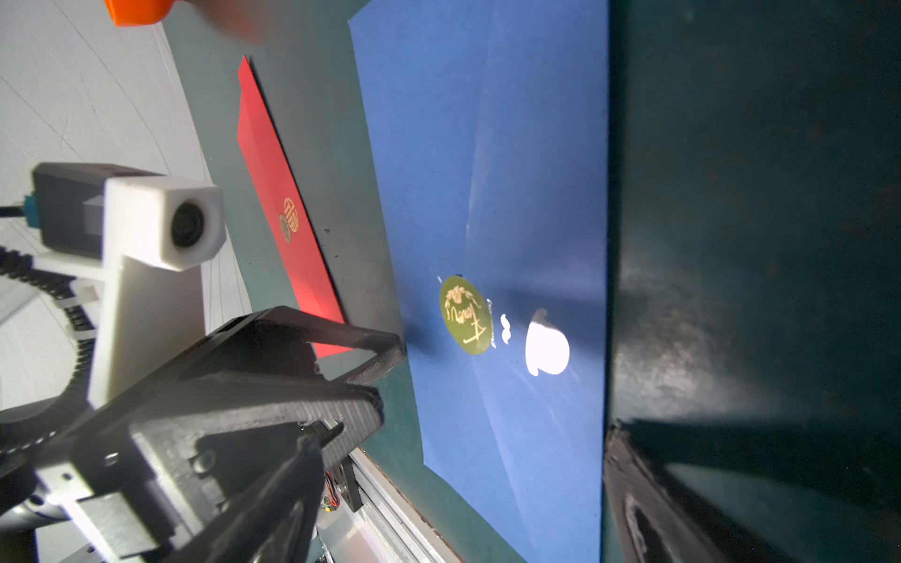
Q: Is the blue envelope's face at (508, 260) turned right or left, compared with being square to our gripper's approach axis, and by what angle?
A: left by 45 degrees
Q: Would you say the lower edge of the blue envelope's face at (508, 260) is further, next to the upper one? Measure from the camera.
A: yes
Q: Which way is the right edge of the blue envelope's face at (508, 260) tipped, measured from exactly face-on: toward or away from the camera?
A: toward the camera
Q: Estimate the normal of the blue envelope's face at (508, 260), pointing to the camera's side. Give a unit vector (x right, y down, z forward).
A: (-0.73, 0.28, -0.63)
